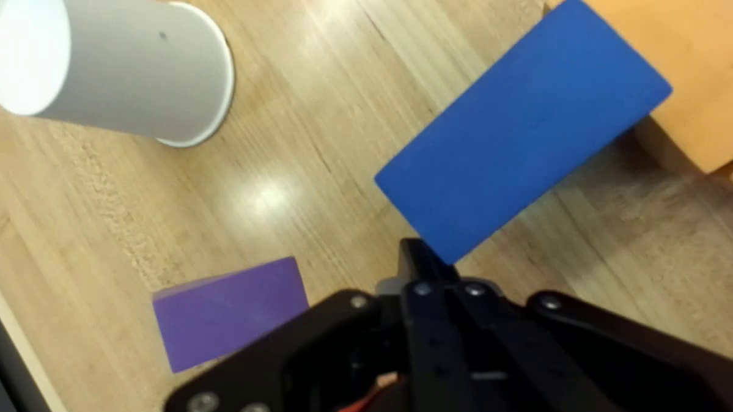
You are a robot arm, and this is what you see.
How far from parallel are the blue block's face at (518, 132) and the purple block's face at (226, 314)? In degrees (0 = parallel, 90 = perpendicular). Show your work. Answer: Normal (right, down, forward): x=-0.38, y=0.18, z=-0.91
Other normal: x=0.35, y=-0.19, z=-0.92
Result: 48°
